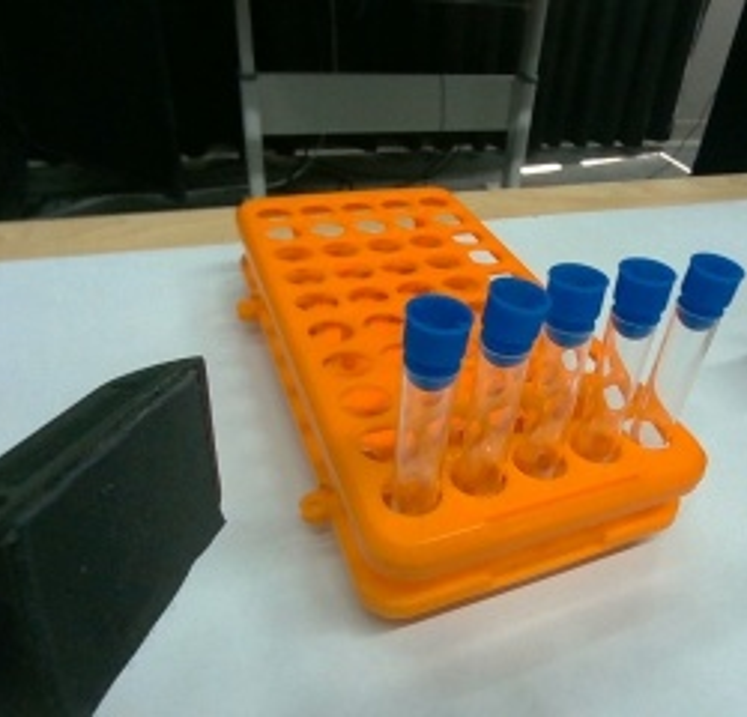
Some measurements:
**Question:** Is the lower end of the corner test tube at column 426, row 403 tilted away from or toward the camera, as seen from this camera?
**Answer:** Away.

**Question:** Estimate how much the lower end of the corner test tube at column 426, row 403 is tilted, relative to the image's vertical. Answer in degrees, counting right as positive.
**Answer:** -8

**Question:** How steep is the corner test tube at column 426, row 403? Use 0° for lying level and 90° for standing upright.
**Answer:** 85°.

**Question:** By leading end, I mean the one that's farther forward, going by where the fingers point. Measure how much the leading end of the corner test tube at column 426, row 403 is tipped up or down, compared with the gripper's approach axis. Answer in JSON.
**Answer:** {"direction": "down", "degrees": 66}

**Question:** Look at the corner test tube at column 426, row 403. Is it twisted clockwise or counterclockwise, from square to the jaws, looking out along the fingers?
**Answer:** Clockwise.

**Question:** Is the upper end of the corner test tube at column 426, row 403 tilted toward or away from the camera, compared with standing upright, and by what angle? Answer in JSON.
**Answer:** {"direction": "toward", "degrees": 5}

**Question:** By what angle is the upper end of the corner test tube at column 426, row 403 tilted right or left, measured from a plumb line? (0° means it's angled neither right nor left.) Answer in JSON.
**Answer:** {"direction": "right", "degrees": 2}

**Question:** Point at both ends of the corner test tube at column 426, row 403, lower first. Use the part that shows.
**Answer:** column 410, row 514 and column 443, row 295

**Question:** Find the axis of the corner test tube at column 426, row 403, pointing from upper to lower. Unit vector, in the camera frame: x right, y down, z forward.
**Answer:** x=-0.05, y=0.74, z=0.67

